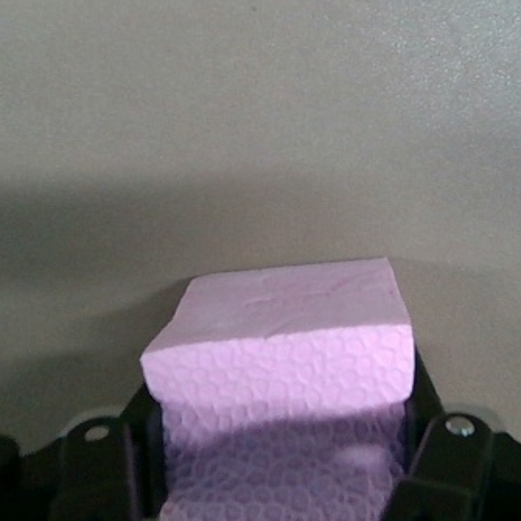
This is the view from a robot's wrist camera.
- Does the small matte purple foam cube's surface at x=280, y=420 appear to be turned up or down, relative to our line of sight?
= down
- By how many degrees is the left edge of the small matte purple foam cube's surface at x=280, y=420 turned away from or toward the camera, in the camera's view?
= 6° away
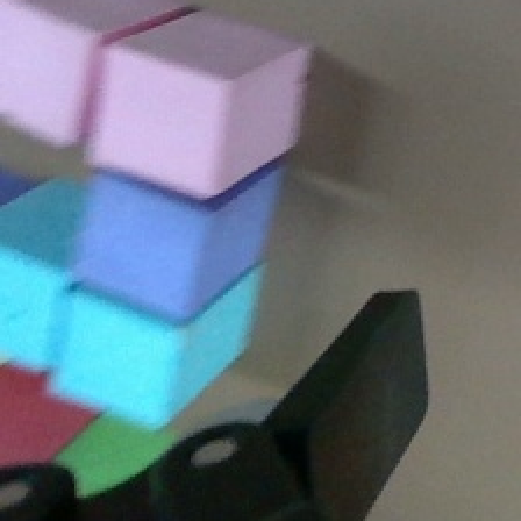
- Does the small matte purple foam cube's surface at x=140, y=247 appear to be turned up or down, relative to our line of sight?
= down
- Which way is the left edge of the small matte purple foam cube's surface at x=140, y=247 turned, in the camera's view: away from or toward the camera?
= away
